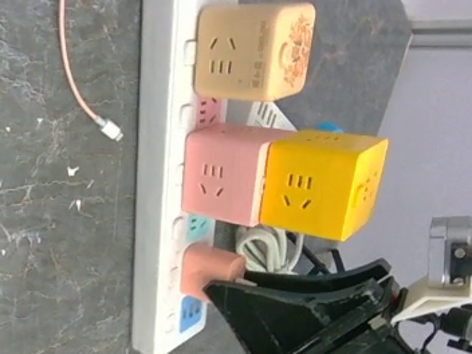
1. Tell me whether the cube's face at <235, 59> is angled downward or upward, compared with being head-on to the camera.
Down.
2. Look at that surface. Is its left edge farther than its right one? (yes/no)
Yes.
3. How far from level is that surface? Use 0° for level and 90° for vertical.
87°.
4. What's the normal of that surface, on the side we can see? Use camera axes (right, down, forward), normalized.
(-0.44, 0.27, -0.86)
